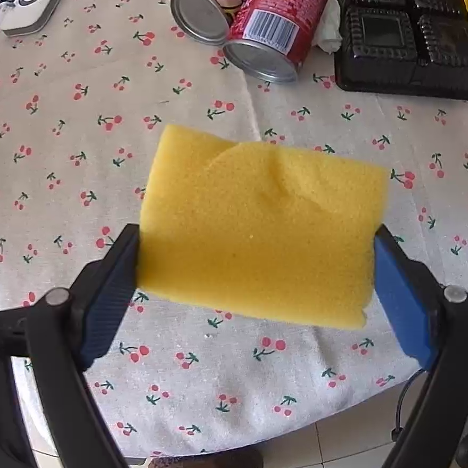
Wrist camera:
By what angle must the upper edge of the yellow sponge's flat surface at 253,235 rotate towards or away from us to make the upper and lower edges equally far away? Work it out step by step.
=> Normal (right, down, forward): [-0.03, 0.05, -1.00]
Result: turn it 3 degrees away from us
